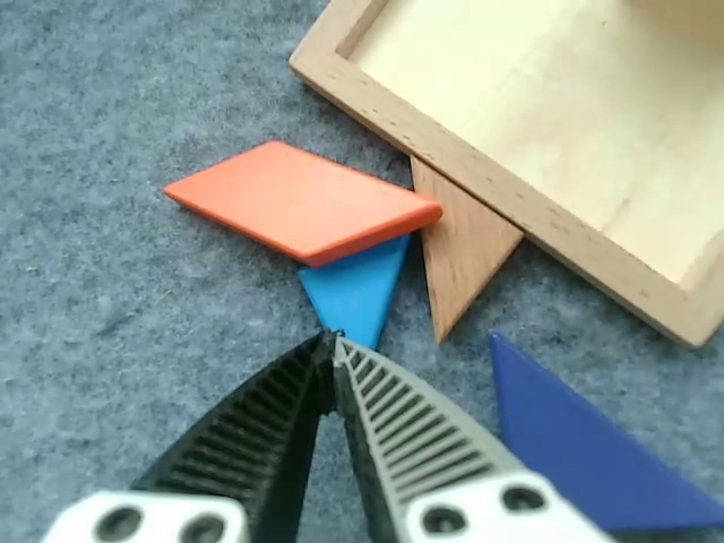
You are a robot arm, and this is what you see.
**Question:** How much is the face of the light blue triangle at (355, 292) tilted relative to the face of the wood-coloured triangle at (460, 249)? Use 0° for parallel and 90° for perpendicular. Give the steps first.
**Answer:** Normal (right, down, forward): [-0.17, -0.10, -0.98]
Other normal: [-0.16, -0.08, -0.98]
Result: 1°

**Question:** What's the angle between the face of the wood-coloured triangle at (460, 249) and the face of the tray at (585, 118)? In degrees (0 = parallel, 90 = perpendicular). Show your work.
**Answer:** Normal (right, down, forward): [-0.16, -0.08, -0.98]
Other normal: [-0.14, -0.07, -0.99]
Result: 1°

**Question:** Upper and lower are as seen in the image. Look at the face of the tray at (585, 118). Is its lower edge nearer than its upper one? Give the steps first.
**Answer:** Normal (right, down, forward): [-0.14, -0.07, -0.99]
Result: Yes

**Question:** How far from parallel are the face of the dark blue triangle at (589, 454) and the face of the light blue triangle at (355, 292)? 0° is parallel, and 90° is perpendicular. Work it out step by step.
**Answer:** Normal (right, down, forward): [-0.17, -0.13, -0.98]
Other normal: [-0.17, -0.10, -0.98]
Result: 2°

